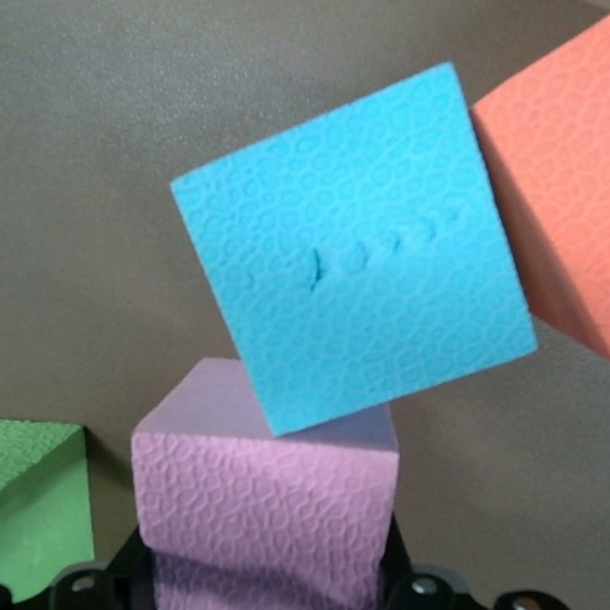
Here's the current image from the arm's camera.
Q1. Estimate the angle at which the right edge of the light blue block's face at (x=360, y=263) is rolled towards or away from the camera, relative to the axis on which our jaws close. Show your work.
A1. Normal (right, down, forward): [-0.10, 0.15, -0.98]
Line between the fingertips: [1.00, -0.02, 0.00]
Result: 6° towards the camera

